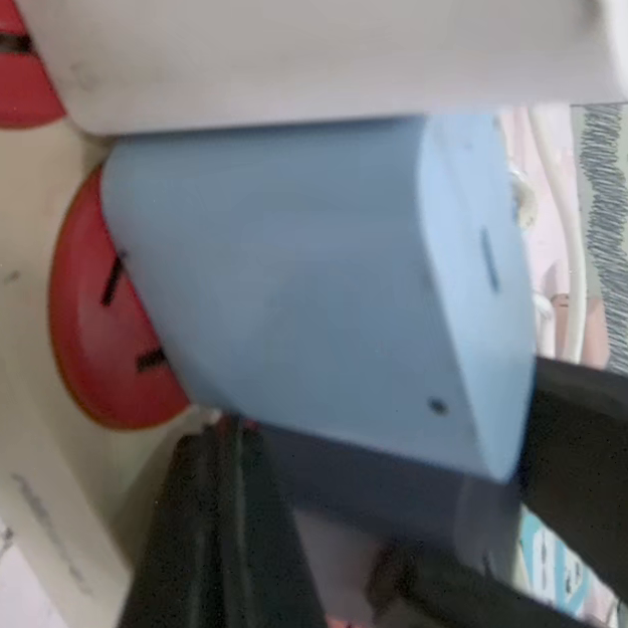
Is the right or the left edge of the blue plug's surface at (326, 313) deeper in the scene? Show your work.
Normal (right, down, forward): x=-0.37, y=0.67, z=-0.64
Result: The left edge
